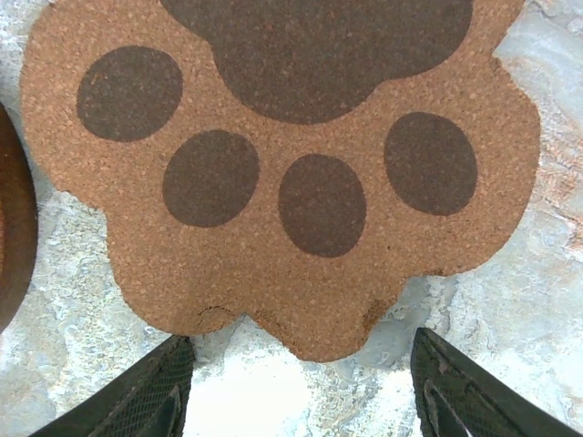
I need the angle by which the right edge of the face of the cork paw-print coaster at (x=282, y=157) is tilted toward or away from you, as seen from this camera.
toward me by 3°

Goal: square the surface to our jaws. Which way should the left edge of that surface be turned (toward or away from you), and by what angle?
0°

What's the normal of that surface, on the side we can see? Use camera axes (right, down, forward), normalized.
(-0.03, 0.19, -0.98)

